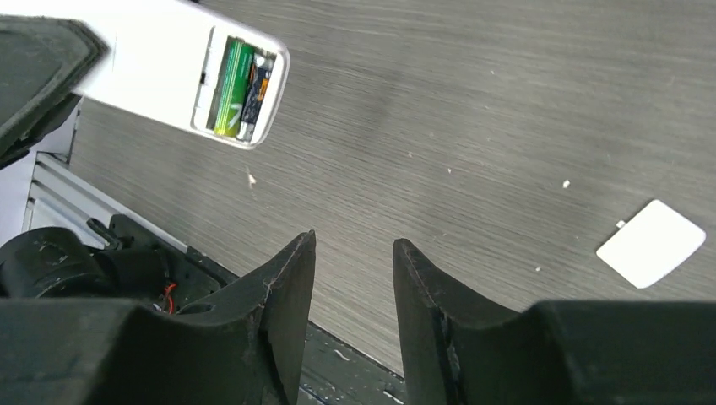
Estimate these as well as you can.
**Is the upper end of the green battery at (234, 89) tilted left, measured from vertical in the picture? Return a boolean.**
False

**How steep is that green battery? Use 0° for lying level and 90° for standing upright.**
12 deg.

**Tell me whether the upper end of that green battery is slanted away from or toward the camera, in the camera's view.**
Toward.

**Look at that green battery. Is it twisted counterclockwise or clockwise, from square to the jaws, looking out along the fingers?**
Clockwise.

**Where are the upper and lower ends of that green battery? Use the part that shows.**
(244, 41) and (225, 136)

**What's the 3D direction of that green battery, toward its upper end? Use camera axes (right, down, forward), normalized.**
(0.33, -0.86, -0.40)

